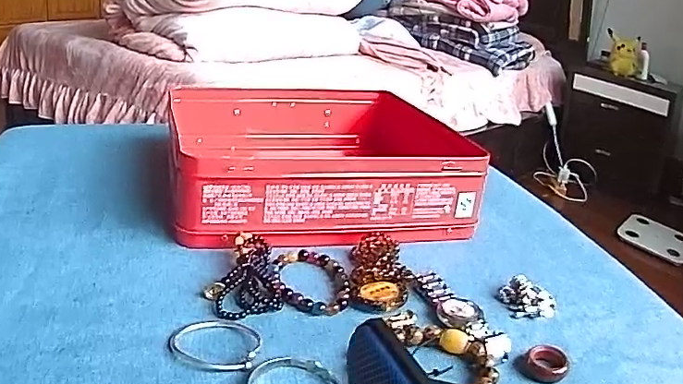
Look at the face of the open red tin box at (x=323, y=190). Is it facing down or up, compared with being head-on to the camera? Down
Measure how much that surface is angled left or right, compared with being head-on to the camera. Right by 18 degrees
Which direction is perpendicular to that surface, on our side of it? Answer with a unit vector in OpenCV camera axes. (0.31, 0.36, -0.88)
